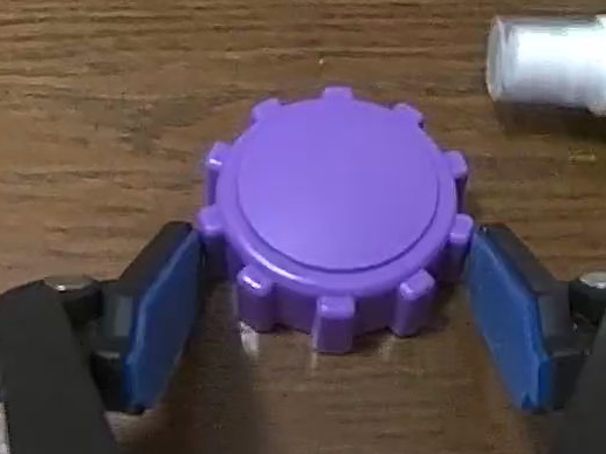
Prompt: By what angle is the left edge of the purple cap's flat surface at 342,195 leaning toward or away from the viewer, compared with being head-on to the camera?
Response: toward the viewer by 2°

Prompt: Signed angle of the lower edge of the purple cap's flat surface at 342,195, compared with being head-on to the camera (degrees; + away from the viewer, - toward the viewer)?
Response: -33

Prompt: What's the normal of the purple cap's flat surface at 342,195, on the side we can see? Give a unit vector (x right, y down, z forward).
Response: x=-0.01, y=-0.51, z=-0.86

